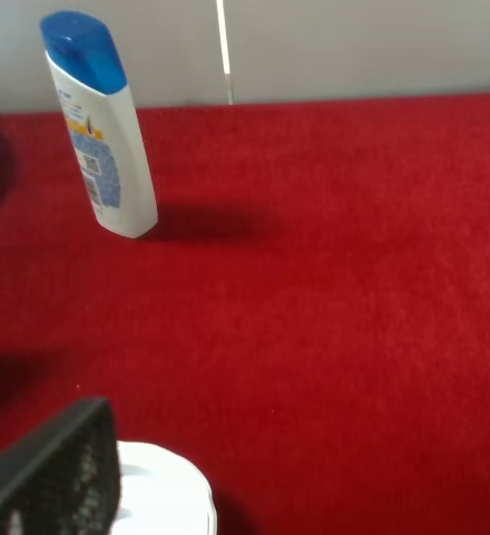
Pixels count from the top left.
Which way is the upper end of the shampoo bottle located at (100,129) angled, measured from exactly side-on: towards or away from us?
Towards
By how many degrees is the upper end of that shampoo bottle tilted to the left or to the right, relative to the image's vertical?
Left by 17°
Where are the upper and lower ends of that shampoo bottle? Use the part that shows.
(65,10) and (133,237)
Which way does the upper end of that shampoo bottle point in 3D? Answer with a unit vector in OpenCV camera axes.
[-0.10, -0.69, -0.72]
